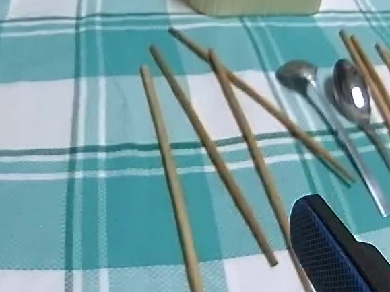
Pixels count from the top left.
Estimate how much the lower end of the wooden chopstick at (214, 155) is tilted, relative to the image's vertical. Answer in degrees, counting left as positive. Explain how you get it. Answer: Ends: lower (275, 265); upper (151, 45)
Result: -29
